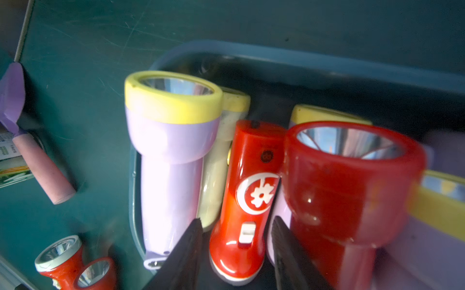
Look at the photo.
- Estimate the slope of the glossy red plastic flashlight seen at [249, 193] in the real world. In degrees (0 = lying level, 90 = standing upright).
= 2 degrees
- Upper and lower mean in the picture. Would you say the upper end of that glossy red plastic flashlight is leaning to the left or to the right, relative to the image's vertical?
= right
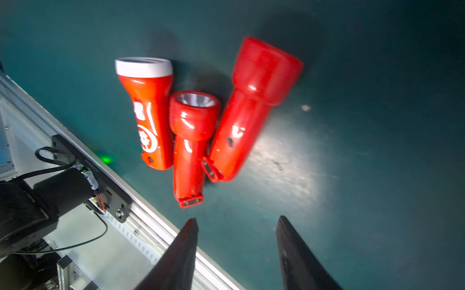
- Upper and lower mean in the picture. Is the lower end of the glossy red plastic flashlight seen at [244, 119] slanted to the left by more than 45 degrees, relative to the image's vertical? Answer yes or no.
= no
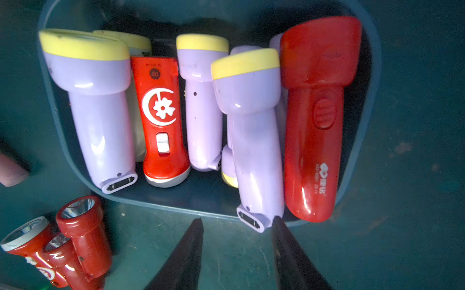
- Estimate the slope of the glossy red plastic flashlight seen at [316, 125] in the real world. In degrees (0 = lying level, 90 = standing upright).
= 2 degrees
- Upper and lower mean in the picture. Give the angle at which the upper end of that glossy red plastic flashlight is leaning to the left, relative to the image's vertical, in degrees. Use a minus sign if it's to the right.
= -3
